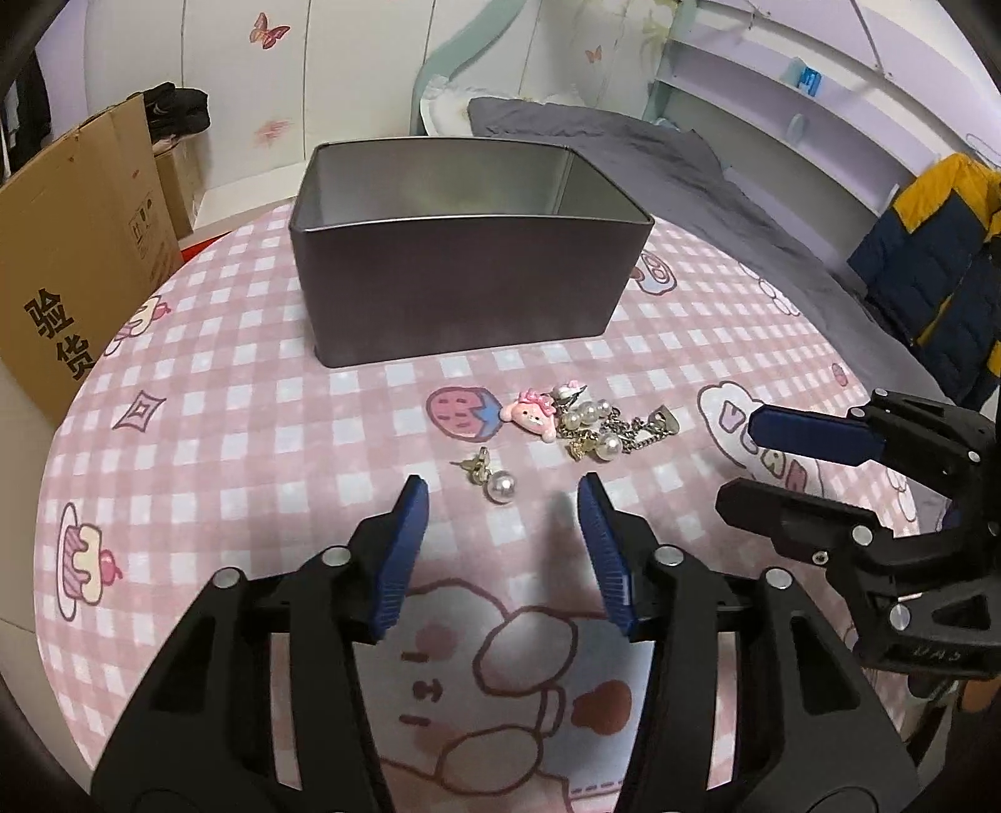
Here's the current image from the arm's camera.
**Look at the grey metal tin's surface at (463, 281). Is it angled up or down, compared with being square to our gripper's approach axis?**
down

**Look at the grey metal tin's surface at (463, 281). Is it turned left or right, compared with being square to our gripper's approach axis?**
right

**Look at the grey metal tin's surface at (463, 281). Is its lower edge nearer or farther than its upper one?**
farther

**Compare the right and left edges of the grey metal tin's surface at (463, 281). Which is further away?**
the right edge

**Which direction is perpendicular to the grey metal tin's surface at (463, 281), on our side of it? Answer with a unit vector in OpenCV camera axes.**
[0.29, 0.82, -0.50]

